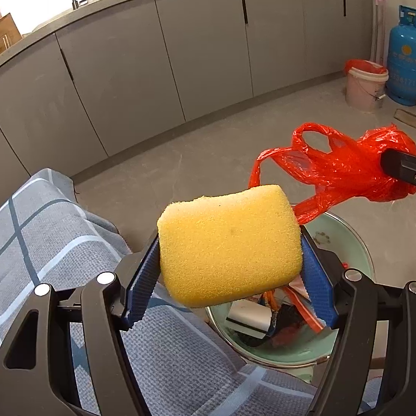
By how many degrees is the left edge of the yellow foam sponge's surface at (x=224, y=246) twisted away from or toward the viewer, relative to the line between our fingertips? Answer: 0 degrees
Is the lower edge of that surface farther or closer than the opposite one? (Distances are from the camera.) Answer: Closer
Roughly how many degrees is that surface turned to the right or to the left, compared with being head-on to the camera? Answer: 0 degrees
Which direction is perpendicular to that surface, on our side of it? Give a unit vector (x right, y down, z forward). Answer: x=-0.06, y=-0.44, z=-0.90
